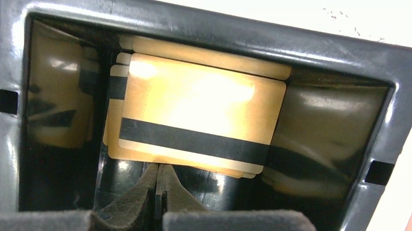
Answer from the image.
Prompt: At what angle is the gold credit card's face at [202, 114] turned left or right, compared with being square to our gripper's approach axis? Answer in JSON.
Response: {"direction": "left", "degrees": 3}

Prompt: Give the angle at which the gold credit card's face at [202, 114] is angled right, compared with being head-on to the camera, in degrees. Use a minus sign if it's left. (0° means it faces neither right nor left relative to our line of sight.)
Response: 5

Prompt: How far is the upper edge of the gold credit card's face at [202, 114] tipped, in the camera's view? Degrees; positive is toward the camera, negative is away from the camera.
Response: 8

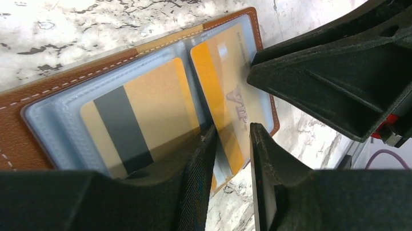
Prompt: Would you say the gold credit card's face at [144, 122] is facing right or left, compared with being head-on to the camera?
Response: Right

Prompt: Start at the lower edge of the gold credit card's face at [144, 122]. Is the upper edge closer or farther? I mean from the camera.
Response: Closer

